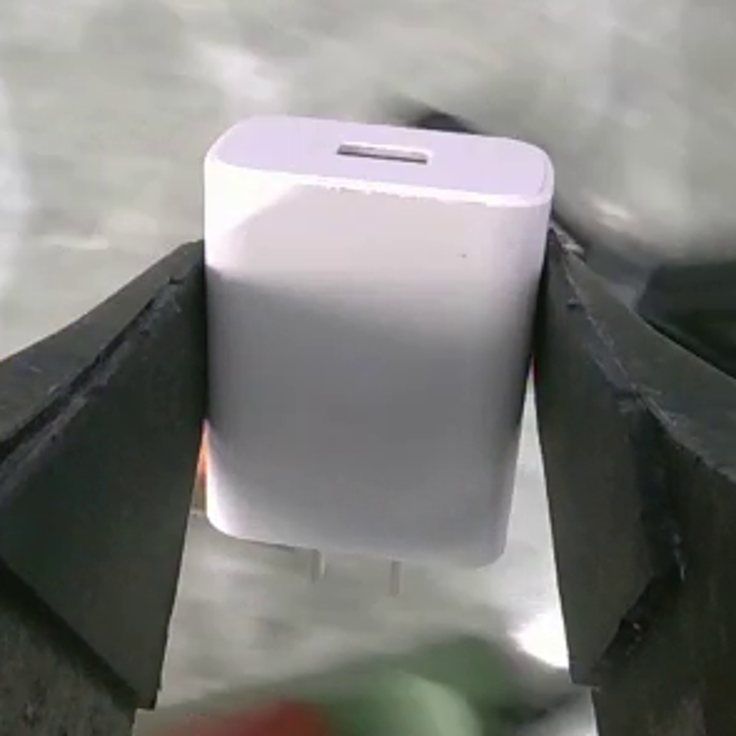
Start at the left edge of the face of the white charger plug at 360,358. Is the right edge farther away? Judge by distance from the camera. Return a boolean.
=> False
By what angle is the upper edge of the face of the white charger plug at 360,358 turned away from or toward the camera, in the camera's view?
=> 29 deg toward
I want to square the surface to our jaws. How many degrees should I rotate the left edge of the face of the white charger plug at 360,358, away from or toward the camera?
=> Turn it 6 deg toward the camera
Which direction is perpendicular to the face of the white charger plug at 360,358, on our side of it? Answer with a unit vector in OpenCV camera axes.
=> x=-0.15, y=0.49, z=-0.86
